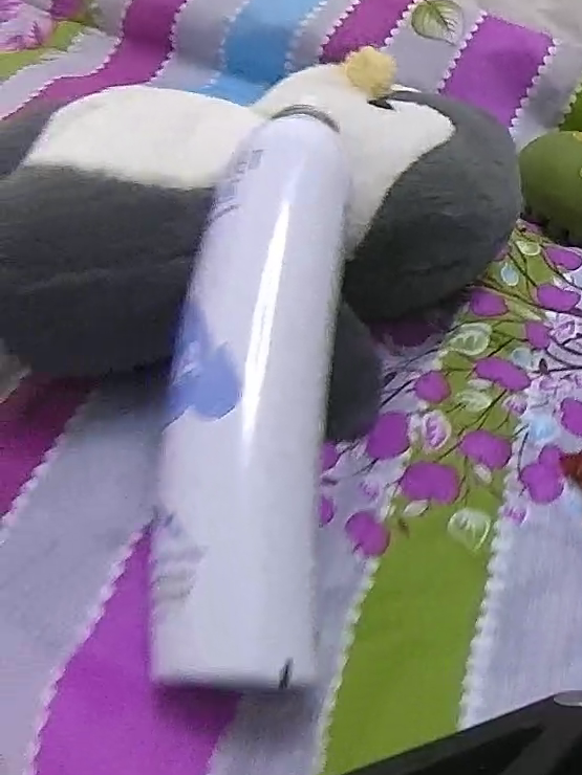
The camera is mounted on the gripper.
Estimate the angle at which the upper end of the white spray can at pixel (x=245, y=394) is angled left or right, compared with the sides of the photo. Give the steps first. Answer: Ends: upper (x=305, y=106); lower (x=239, y=688)
Result: 6 degrees right
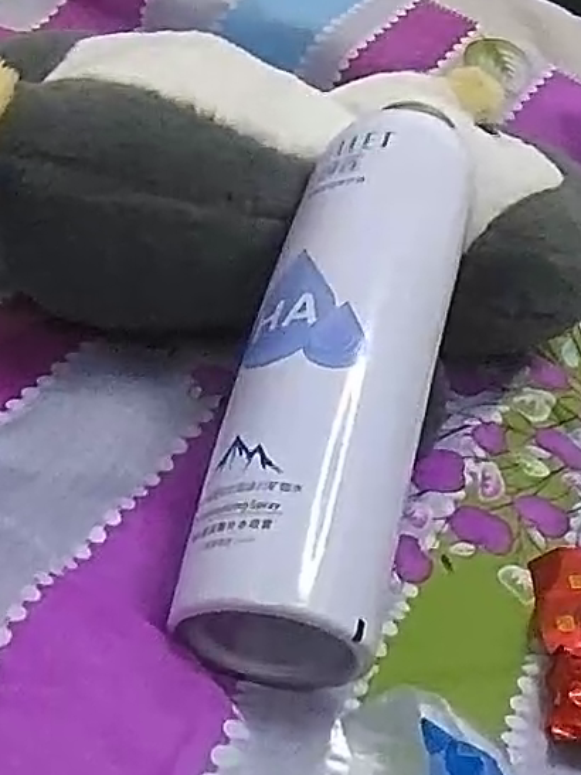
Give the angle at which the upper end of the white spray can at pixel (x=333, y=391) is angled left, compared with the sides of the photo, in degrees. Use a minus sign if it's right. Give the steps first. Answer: Ends: upper (x=414, y=105); lower (x=272, y=685)
Result: -14
